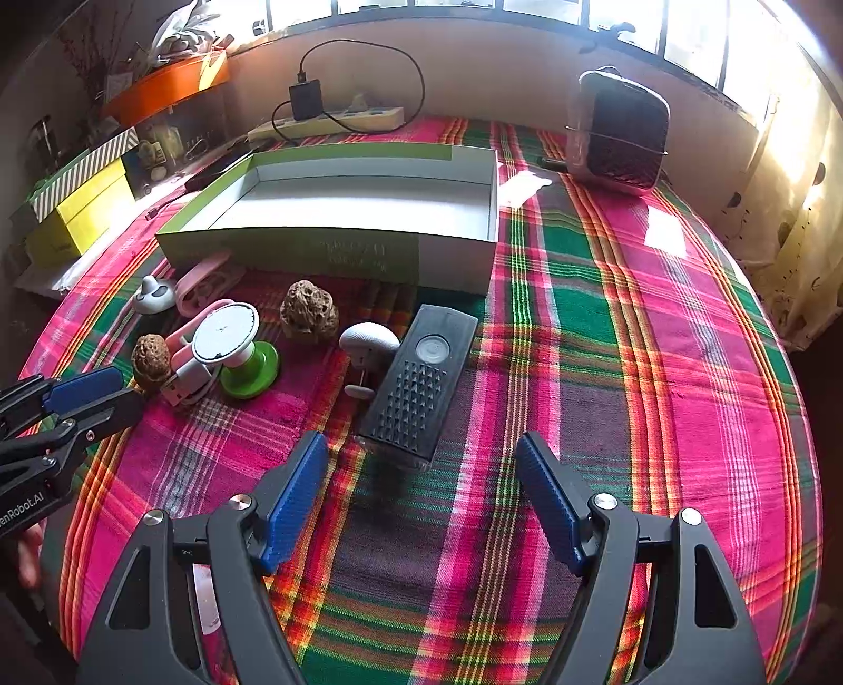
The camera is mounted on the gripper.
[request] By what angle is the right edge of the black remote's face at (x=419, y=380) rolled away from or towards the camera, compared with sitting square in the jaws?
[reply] towards by 1 deg
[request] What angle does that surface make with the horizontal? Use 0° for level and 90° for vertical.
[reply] 0 deg
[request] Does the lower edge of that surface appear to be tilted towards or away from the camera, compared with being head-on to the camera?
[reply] towards
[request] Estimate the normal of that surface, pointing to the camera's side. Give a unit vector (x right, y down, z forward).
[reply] [0.00, -0.61, -0.79]
